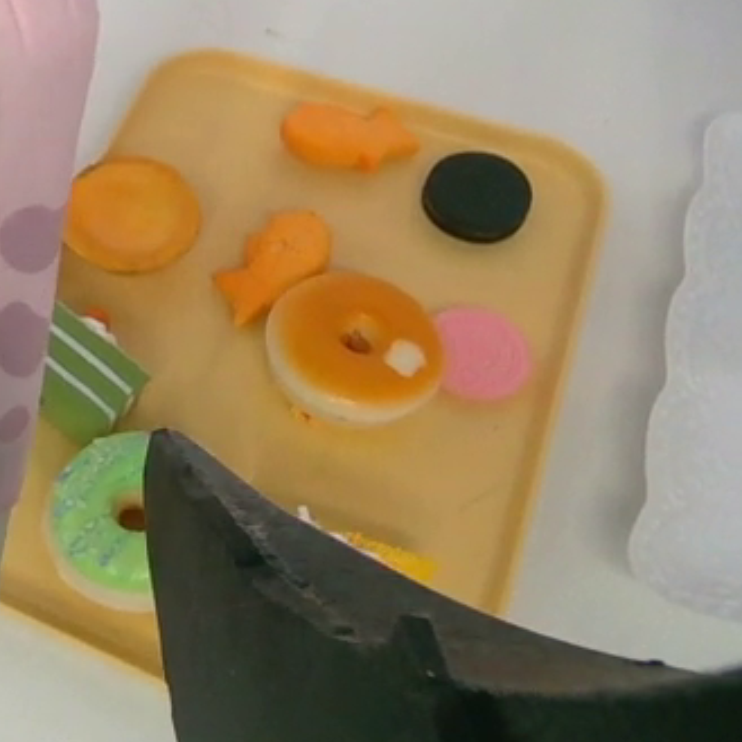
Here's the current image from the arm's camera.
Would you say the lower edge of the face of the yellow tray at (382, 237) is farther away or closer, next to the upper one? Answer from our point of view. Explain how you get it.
Normal (right, down, forward): x=0.22, y=-0.49, z=-0.84
Result: closer

